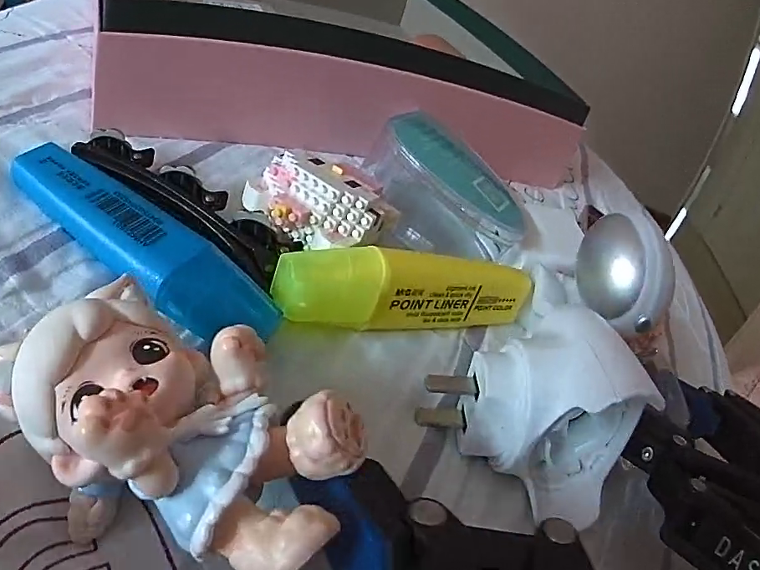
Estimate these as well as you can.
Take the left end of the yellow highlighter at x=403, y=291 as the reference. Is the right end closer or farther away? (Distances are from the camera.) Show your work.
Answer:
Ends: right x=531, y=300; left x=271, y=282
Axis, left to right (right, down, forward): [0.81, 0.06, 0.59]
Result: Farther away.
